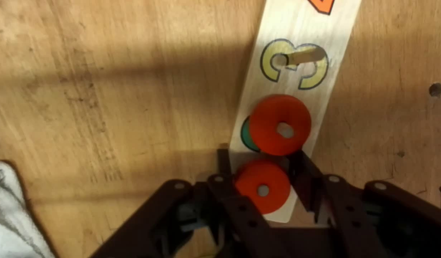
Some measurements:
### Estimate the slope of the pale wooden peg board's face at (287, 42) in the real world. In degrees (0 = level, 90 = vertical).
2°.

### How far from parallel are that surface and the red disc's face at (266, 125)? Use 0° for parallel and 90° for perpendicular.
8°.

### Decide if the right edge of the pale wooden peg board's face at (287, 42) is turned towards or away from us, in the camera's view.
Away from us.

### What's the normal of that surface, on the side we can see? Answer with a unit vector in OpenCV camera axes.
(0.11, 0.19, -0.98)

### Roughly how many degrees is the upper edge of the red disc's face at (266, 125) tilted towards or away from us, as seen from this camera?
Towards us by 8°.

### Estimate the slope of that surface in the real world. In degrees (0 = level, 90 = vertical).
8°.

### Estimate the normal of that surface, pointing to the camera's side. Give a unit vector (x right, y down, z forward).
(-0.02, 0.14, -0.99)

